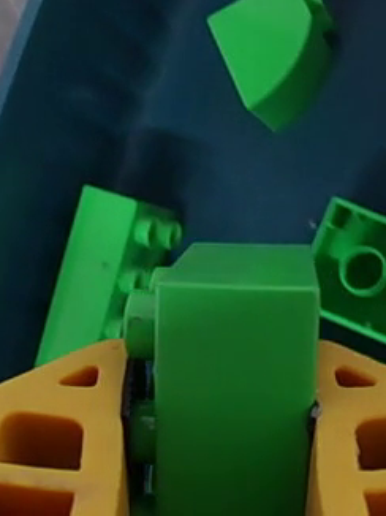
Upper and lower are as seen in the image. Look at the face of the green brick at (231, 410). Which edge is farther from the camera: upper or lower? the lower edge
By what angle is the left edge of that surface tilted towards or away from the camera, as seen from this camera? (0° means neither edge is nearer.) 2 deg away from the camera
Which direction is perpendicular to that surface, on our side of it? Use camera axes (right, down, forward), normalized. (-0.08, 0.19, -0.98)
